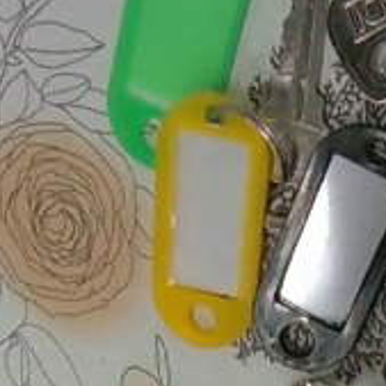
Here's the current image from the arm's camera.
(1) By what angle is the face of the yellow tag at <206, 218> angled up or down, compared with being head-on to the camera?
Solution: Down by 14 degrees.
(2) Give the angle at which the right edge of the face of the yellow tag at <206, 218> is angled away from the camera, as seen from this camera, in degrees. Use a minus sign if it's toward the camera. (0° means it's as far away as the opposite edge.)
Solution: -24
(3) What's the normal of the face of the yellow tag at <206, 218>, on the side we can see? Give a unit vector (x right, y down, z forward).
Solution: [-0.41, 0.20, -0.89]
